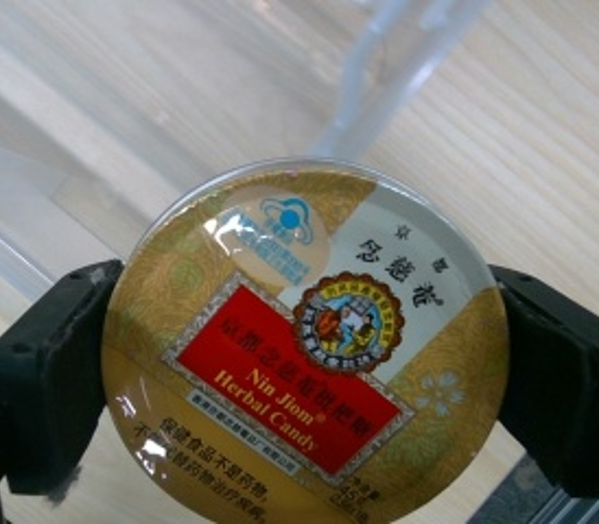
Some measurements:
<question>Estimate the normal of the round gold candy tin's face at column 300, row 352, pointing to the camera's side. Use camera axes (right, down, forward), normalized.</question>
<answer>(0.07, 0.22, -0.97)</answer>
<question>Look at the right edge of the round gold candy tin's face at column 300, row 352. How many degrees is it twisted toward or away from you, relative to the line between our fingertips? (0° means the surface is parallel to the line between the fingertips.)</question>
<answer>2° toward</answer>
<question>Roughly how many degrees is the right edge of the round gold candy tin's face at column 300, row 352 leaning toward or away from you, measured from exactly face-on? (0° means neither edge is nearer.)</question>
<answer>4° away</answer>
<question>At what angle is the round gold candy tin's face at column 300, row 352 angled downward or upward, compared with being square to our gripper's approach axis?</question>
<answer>5° up</answer>
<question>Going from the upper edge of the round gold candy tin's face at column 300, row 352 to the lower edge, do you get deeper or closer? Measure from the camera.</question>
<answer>Deeper</answer>
